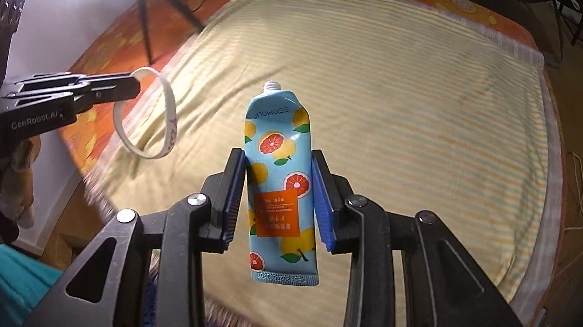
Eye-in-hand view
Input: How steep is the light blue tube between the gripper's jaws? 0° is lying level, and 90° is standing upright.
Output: 10°
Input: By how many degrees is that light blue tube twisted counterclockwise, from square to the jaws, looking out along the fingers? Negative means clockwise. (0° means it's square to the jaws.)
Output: 2
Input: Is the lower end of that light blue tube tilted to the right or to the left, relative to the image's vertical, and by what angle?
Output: 2° to the right
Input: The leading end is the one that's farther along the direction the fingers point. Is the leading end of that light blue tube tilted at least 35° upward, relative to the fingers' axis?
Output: yes
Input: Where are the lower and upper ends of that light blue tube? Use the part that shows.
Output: (283, 288) and (275, 81)
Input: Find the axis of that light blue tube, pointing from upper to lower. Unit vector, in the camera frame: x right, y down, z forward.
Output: x=0.05, y=0.98, z=-0.19
